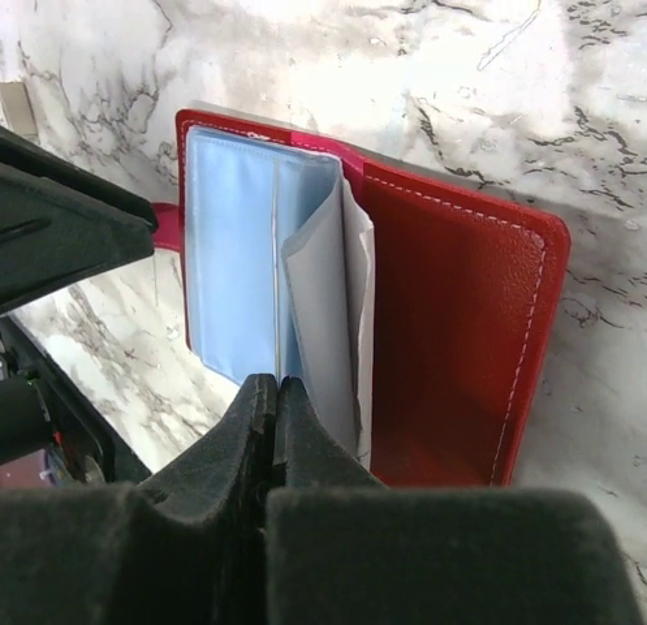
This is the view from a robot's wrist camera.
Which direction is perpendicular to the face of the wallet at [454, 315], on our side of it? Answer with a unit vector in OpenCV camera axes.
(-0.63, 0.30, -0.71)
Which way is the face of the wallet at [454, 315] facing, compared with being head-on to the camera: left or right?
Left
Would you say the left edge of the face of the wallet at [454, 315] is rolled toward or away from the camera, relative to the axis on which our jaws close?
Away
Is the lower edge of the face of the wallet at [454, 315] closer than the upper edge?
No
